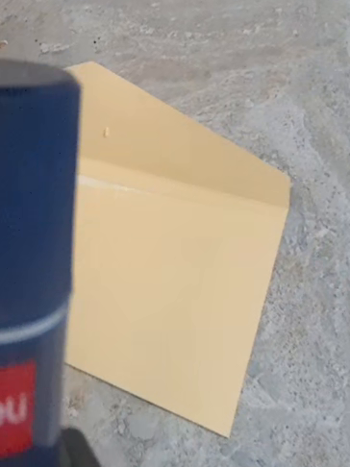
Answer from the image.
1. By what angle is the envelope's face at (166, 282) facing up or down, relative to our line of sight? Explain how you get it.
Normal (right, down, forward): [-0.10, -0.48, -0.87]
Result: Up by 25°.
